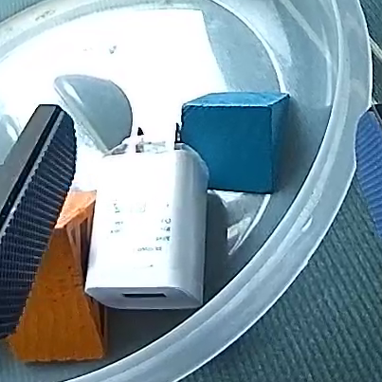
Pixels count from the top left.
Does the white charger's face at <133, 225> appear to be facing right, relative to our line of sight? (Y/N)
N
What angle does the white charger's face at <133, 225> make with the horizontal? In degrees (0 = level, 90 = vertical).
3°
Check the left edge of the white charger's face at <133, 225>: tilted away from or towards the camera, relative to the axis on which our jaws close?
away
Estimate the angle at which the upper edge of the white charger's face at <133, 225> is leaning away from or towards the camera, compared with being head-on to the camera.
24° away
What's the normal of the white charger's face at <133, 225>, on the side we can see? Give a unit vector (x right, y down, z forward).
(-0.29, -0.42, -0.86)
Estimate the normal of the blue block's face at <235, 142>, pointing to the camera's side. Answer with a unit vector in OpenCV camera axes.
(-0.31, 0.18, -0.93)
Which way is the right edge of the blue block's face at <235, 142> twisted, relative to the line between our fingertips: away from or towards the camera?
towards
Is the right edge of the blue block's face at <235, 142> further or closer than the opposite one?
closer
